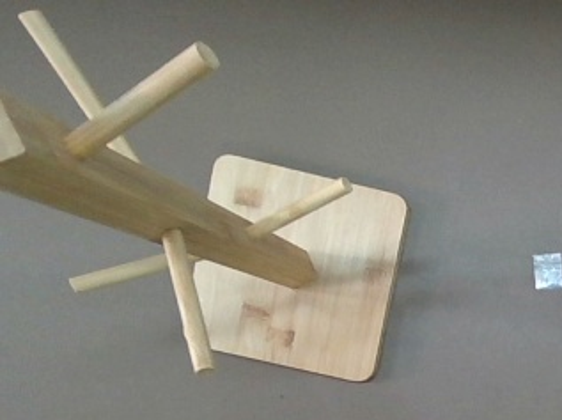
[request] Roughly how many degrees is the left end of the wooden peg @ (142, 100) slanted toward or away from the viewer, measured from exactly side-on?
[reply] Away from the viewer by 37°
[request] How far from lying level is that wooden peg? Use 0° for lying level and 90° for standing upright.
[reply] 21°
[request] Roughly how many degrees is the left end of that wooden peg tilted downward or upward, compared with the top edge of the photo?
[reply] Downward by 35°
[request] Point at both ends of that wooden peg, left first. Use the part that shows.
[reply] (70, 151) and (211, 50)
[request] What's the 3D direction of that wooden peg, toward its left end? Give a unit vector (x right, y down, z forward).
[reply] (-0.71, 0.44, 0.55)
